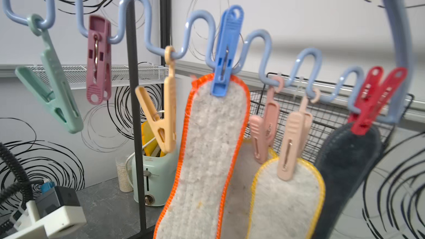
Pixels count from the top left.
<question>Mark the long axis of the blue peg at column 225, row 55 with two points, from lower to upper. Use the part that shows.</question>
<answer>column 219, row 97 and column 232, row 4</answer>
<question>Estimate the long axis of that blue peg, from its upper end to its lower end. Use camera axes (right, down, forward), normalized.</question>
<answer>[-0.13, 0.98, 0.12]</answer>
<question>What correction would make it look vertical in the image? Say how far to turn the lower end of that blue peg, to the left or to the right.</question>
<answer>Turn it right by 8 degrees.</answer>
